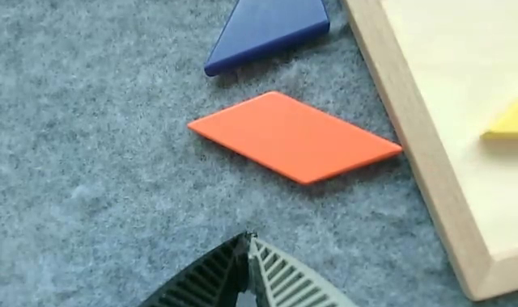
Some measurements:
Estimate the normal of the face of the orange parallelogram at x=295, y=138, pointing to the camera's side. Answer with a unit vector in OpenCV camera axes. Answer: x=-0.17, y=-0.14, z=-0.97
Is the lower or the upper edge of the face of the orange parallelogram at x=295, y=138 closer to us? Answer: the lower edge
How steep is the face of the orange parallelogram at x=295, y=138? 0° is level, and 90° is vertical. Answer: 0°
